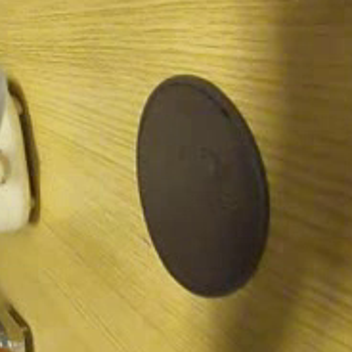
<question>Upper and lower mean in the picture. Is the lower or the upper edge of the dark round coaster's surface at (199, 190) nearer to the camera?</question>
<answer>the upper edge</answer>
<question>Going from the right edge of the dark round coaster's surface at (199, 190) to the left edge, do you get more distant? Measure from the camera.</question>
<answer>yes</answer>
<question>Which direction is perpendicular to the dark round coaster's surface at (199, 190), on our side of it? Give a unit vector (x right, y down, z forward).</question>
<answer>(-0.84, 0.19, -0.50)</answer>
